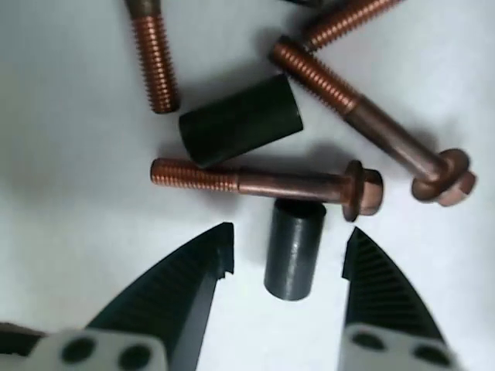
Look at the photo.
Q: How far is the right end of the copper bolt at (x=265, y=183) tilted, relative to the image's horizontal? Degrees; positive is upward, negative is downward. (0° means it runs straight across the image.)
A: -5
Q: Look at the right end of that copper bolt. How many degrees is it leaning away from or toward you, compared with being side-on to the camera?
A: 1° toward me
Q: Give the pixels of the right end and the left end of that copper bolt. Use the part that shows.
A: (x=383, y=194) and (x=150, y=172)
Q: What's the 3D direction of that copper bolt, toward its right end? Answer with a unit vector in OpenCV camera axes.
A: (0.99, 0.10, -0.06)
